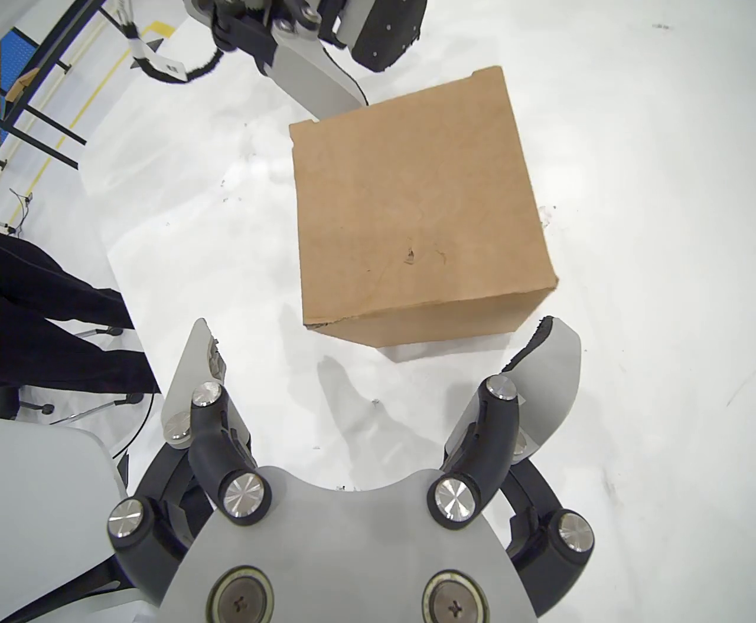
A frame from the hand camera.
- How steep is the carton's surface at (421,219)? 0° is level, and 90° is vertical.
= 5°
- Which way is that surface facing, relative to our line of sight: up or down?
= Up
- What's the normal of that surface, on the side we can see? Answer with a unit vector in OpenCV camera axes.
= (-0.25, -0.15, -0.96)
